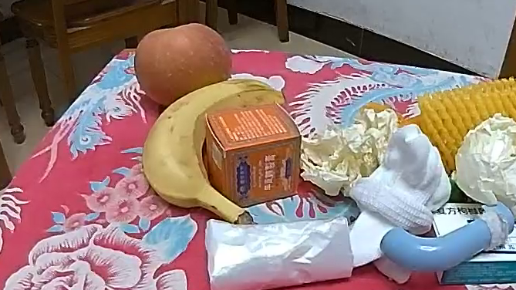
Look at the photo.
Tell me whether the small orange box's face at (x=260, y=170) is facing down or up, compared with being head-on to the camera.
down
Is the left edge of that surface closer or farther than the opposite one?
closer
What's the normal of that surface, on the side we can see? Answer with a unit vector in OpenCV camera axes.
[0.34, 0.51, -0.79]
